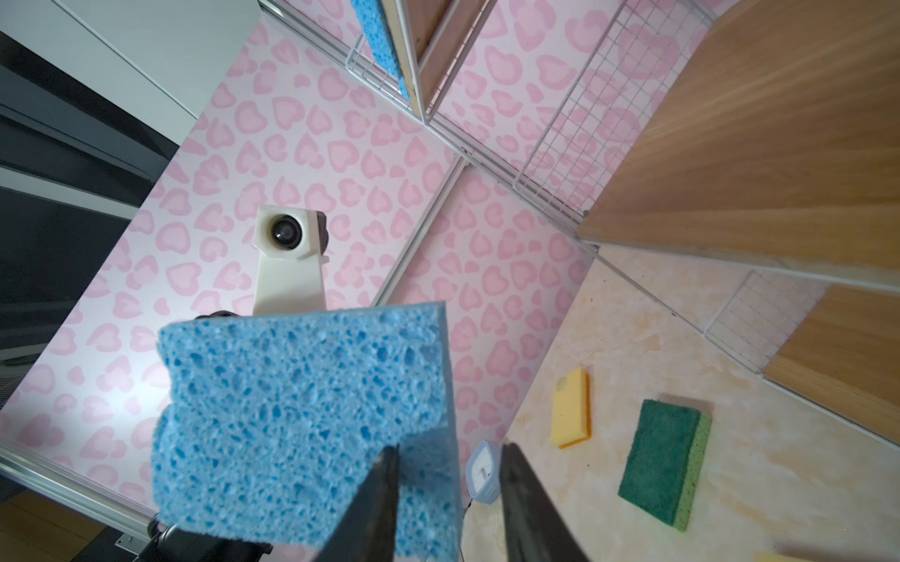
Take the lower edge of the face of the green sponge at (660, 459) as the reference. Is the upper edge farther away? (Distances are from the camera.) yes
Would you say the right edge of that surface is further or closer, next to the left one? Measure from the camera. closer
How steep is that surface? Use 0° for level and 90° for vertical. 1 degree
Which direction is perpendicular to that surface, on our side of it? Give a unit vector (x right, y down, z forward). [-0.85, -0.51, -0.11]
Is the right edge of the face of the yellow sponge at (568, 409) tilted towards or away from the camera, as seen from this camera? towards
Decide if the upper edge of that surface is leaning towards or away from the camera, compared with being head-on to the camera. away
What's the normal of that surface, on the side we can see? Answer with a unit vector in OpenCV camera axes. [-0.85, -0.50, -0.14]
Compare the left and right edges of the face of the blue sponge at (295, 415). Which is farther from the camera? left
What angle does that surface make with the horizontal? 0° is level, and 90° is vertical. 74 degrees
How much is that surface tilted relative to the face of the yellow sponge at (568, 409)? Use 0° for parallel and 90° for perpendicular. 73 degrees
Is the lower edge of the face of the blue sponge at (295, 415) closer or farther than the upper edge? farther
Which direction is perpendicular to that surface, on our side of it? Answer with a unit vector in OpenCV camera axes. [-0.23, 0.07, -0.97]
